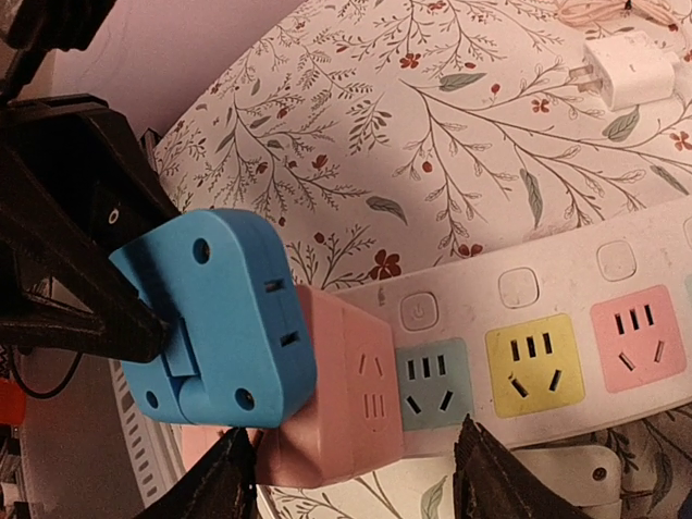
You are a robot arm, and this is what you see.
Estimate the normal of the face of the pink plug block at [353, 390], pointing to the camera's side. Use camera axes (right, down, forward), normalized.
[0.86, -0.25, -0.44]

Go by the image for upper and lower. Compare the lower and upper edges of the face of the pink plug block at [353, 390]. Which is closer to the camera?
Lower

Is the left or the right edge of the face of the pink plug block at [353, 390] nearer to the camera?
Left

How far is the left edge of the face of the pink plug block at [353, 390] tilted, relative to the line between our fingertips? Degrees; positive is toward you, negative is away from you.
61

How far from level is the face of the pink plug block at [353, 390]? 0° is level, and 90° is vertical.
88°

